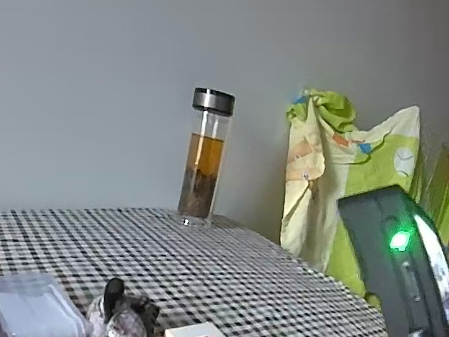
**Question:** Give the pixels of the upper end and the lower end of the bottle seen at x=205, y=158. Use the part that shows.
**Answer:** x=218, y=91 and x=188, y=225

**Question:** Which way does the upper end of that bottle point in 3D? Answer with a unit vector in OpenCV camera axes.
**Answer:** x=0.26, y=-0.96, z=-0.06

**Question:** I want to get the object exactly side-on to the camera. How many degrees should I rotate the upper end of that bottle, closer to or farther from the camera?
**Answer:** turn it 3 degrees farther from the camera

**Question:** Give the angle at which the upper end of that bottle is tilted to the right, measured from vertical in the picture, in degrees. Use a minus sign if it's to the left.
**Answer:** 12

